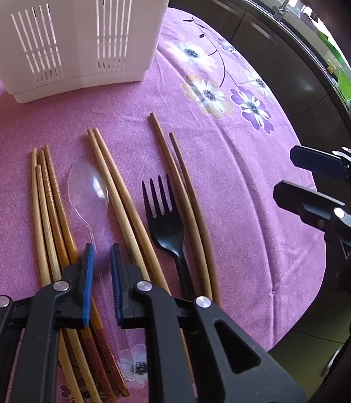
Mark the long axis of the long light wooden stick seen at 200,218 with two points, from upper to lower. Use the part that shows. 169,133 and 217,306
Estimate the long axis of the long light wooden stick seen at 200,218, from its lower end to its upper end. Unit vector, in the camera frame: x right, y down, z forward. x=-0.30, y=-0.95, z=0.12
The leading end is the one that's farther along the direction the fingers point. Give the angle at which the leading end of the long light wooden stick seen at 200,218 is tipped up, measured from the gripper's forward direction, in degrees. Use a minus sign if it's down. 62
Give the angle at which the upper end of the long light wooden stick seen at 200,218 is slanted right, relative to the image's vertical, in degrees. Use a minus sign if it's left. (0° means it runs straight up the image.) -16
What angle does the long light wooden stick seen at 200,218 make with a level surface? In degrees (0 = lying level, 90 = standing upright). 1°
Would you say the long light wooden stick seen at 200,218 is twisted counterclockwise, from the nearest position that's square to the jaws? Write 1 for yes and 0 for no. 1
